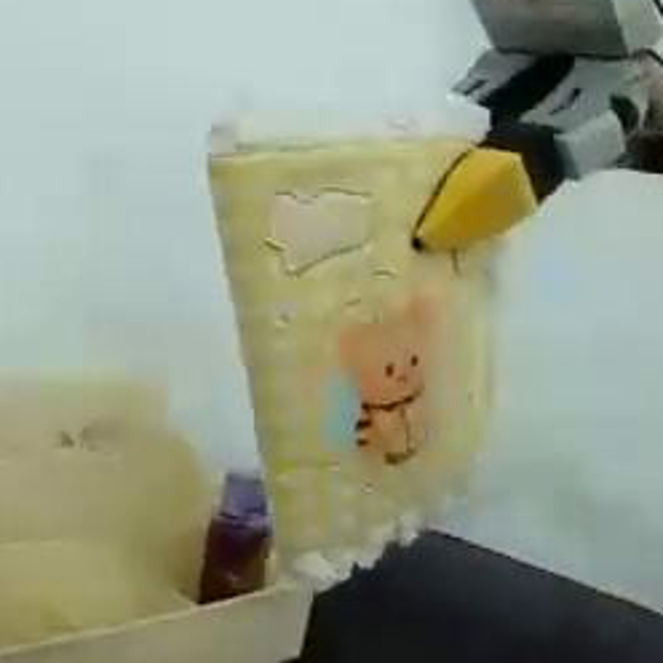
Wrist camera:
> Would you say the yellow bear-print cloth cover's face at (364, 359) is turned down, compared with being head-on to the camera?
yes
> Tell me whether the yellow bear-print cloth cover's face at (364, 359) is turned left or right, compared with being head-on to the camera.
right
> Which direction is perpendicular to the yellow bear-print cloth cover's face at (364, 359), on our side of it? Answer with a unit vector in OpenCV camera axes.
[0.56, 0.21, -0.81]
